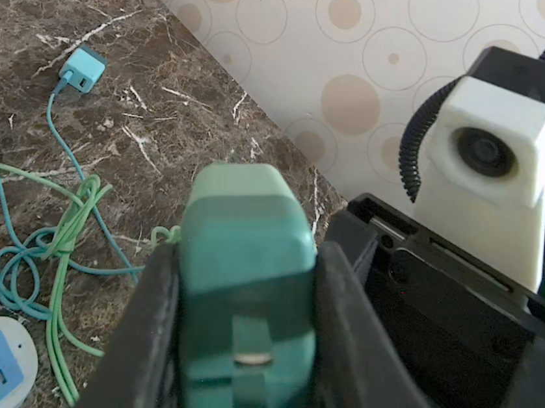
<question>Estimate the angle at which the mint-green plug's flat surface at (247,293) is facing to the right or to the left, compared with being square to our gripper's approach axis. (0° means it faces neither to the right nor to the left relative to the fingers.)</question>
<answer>2 degrees right</answer>
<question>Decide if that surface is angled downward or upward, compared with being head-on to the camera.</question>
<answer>down</answer>
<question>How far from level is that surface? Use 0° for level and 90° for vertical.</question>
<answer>58 degrees</answer>
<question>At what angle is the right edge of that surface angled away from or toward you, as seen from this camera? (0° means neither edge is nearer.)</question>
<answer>3 degrees away</answer>
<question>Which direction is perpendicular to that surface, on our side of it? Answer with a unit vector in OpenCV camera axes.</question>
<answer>(0.10, 0.15, -0.98)</answer>
